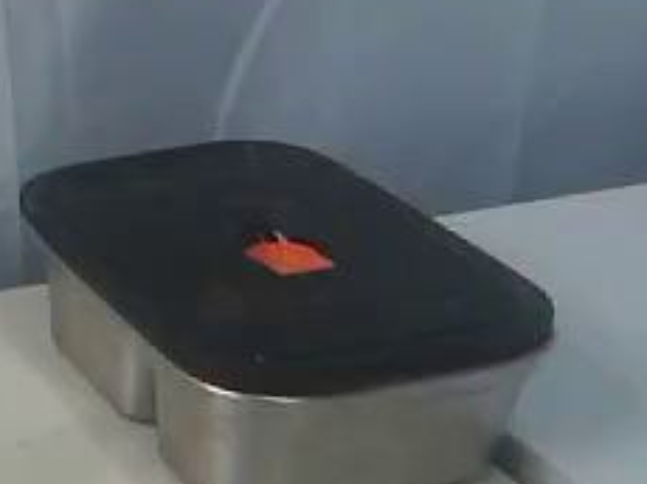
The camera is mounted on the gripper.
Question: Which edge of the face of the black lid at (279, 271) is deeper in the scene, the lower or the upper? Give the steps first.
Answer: Normal (right, down, forward): (0.08, -0.91, -0.40)
Result: the upper edge

